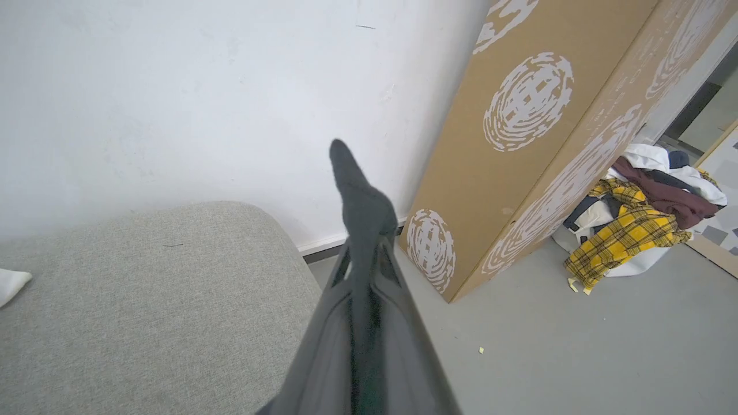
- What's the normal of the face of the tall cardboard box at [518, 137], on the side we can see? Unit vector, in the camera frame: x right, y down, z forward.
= (-0.84, 0.23, -0.50)
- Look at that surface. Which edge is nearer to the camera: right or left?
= right
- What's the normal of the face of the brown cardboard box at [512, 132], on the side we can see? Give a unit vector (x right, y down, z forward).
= (-0.84, 0.23, -0.50)
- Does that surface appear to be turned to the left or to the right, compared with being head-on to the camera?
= left
